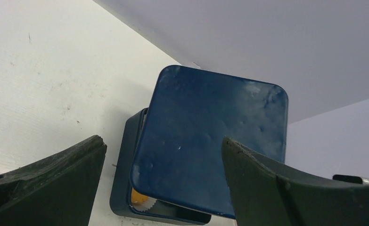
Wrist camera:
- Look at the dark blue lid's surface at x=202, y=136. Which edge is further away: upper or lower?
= Upper
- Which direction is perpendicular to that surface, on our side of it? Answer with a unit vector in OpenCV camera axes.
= (0.06, -0.34, -0.94)
